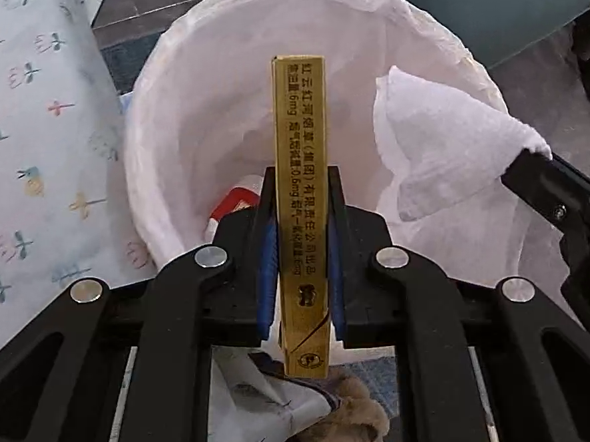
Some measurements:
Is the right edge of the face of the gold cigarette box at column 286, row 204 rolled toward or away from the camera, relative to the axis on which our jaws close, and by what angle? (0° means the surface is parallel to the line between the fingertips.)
away by 4°

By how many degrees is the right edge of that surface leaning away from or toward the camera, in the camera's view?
away by 3°

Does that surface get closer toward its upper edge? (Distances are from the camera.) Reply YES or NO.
YES

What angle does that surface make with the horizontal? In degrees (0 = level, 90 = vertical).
35°

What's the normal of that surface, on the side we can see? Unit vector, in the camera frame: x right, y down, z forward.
[0.07, 0.36, -0.93]

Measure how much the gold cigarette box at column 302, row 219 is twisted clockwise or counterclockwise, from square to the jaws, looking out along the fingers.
counterclockwise by 2°

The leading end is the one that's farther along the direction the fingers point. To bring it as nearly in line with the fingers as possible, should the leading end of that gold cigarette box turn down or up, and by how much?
turn it down by 75°

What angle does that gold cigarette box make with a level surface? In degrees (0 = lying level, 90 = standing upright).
33°

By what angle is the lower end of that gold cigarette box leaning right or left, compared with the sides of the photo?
right by 1°

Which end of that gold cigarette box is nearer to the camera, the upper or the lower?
upper

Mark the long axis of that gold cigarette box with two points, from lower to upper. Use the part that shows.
column 306, row 381 and column 298, row 55

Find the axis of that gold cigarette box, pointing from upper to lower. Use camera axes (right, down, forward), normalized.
[0.03, 0.93, 0.36]

